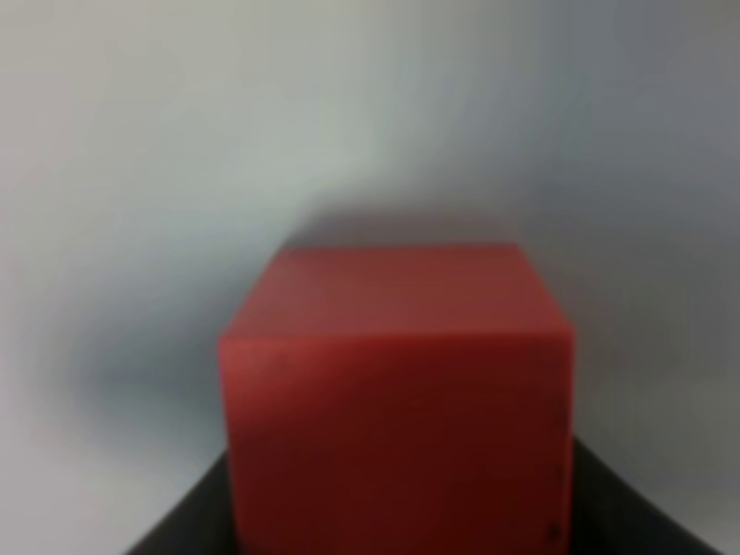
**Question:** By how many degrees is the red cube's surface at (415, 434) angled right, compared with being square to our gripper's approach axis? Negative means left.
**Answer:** -3

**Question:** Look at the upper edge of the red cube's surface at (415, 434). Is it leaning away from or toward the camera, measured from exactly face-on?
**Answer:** Toward the camera.

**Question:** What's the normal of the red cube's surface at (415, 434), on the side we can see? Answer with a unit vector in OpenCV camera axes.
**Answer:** [-0.02, 0.32, -0.95]

